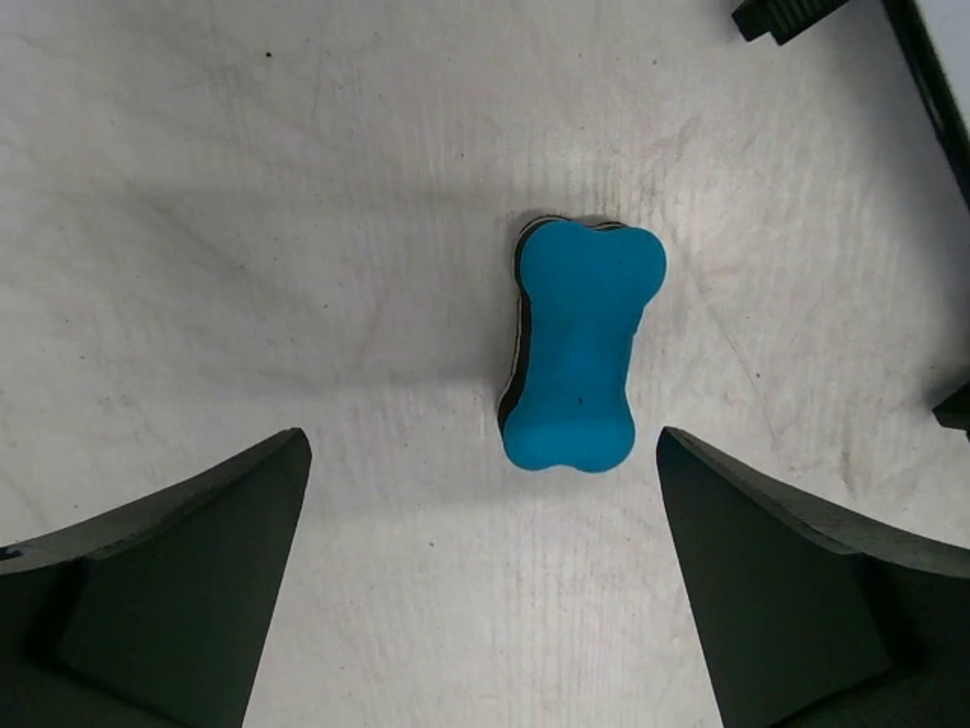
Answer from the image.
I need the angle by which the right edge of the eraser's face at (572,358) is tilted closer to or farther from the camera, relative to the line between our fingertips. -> 3° farther.
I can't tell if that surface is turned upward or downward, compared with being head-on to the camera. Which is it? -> Down.
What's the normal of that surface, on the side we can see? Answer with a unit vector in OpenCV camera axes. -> x=0.03, y=0.30, z=-0.95
